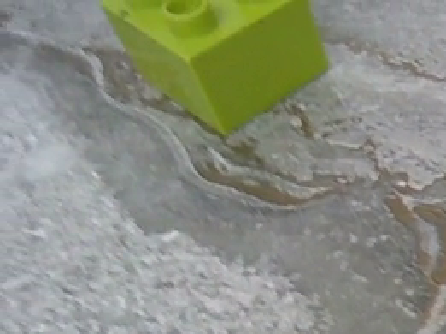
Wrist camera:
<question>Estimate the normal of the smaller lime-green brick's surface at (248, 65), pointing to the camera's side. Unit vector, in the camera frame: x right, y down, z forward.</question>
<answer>(0.52, 0.38, -0.76)</answer>
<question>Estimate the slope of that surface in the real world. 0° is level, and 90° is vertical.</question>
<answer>90°</answer>
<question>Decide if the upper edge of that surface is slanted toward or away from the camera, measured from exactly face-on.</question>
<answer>Toward</answer>
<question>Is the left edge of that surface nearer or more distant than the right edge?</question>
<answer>Nearer</answer>
